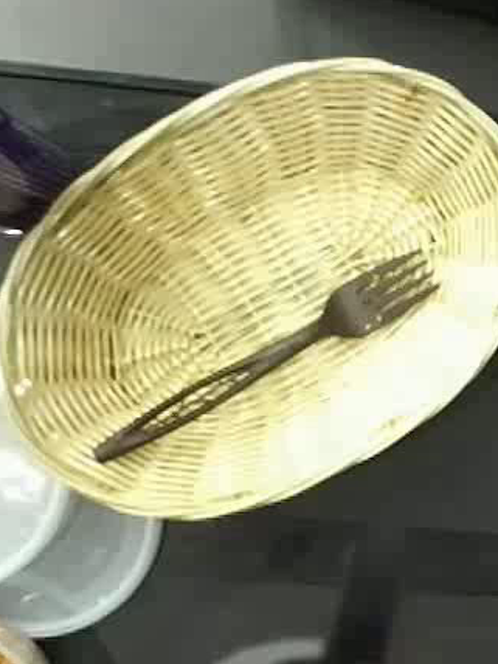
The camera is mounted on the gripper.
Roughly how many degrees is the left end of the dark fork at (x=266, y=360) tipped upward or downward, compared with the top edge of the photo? Downward by 29°.
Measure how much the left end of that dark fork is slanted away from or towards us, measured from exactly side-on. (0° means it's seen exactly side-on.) Towards us by 5°.
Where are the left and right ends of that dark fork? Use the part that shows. (x=94, y=456) and (x=429, y=269)
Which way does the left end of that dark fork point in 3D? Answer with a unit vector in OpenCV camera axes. x=-0.87, y=0.49, z=-0.08
